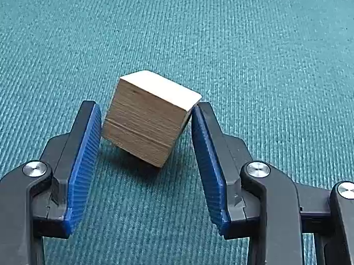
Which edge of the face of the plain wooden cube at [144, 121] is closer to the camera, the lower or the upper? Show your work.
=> Normal (right, down, forward): [-0.27, 0.36, -0.89]
Result: Upper
